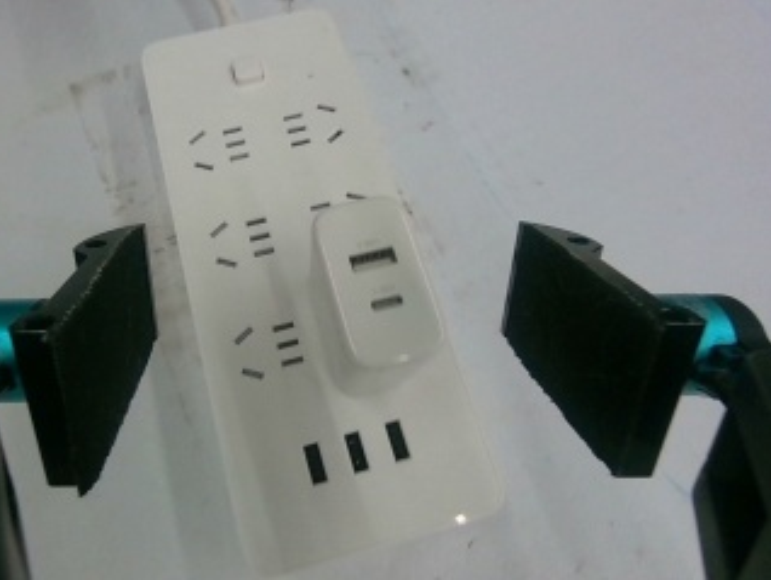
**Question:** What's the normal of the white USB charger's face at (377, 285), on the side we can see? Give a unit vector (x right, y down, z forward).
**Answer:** x=0.11, y=-0.34, z=-0.93

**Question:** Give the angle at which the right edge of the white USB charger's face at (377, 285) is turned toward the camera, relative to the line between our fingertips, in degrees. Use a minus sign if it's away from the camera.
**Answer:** 4

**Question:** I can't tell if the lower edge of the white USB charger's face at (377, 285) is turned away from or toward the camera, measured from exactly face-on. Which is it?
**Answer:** toward the camera

